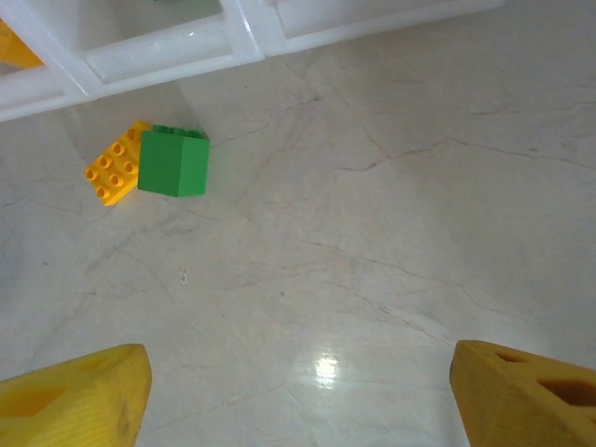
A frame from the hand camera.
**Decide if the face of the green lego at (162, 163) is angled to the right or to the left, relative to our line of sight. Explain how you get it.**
Normal (right, down, forward): [-0.28, 0.14, -0.95]
Result: to the left

